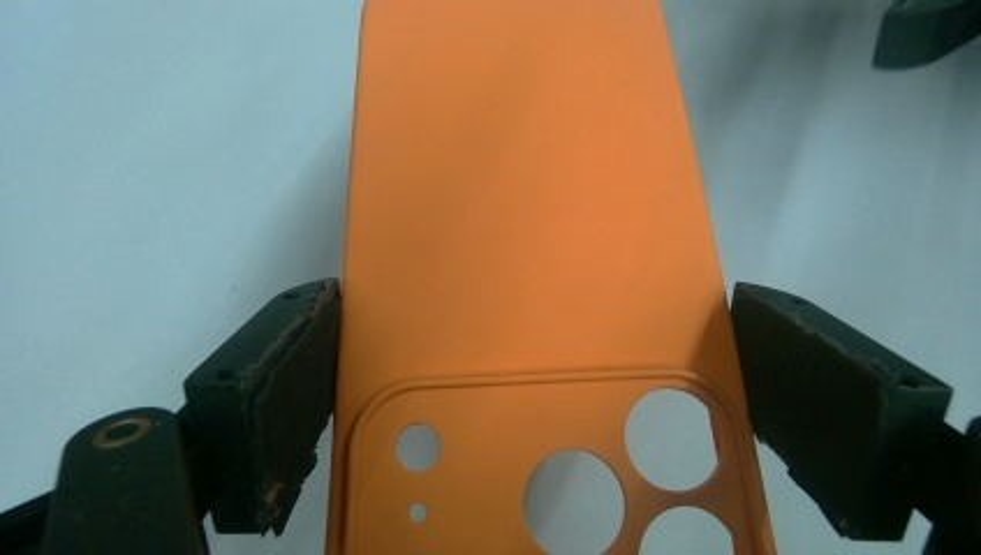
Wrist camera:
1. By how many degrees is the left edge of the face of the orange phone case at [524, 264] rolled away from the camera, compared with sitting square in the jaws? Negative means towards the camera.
-1
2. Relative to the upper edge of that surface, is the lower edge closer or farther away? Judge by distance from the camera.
Closer
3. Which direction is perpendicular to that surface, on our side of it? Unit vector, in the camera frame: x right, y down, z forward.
(0.02, -0.34, -0.94)
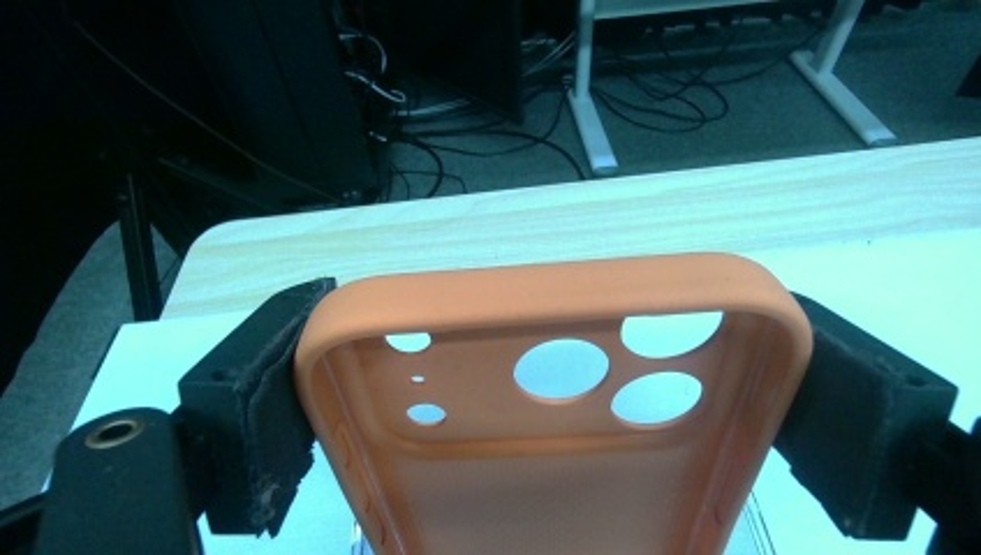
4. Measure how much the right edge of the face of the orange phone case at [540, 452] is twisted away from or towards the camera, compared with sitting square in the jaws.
Towards the camera by 1°
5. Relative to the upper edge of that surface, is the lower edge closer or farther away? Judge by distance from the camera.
Farther away
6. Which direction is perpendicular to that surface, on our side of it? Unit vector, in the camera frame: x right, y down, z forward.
(-0.02, 0.55, -0.84)
